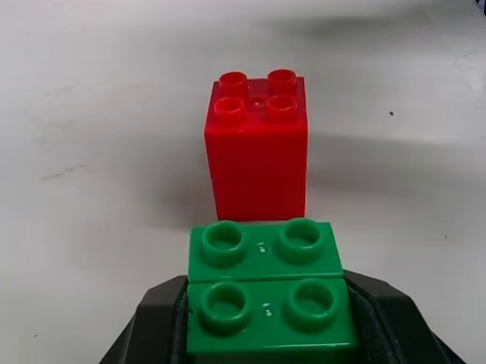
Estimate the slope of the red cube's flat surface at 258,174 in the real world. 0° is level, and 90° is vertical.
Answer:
87 degrees
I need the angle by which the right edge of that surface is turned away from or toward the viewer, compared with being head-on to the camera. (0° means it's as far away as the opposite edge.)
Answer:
3 degrees toward the viewer
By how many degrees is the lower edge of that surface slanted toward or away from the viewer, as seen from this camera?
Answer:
35 degrees away from the viewer
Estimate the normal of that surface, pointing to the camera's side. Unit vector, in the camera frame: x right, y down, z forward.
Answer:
x=-0.07, y=0.59, z=-0.80
